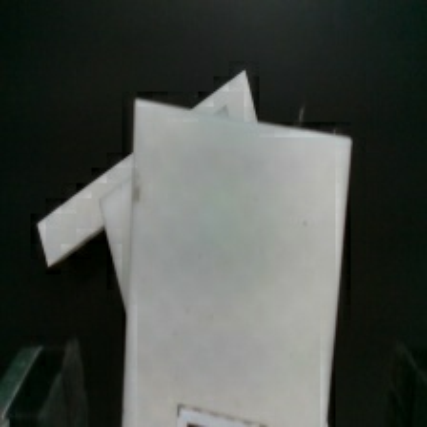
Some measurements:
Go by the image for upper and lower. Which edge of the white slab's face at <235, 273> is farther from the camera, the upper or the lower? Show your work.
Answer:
Normal (right, down, forward): (0.00, 0.17, -0.99)
Result: Lower
